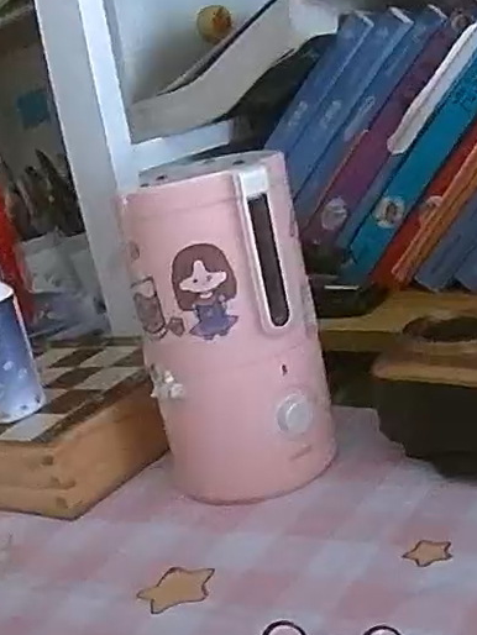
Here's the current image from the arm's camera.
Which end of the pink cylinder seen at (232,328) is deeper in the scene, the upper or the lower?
Lower

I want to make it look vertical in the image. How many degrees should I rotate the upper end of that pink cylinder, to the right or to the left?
Turn it 13° right

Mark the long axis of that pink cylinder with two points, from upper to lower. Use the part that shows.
(196,163) and (272,496)

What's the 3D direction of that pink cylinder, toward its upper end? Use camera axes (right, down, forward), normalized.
[-0.23, -0.94, -0.25]

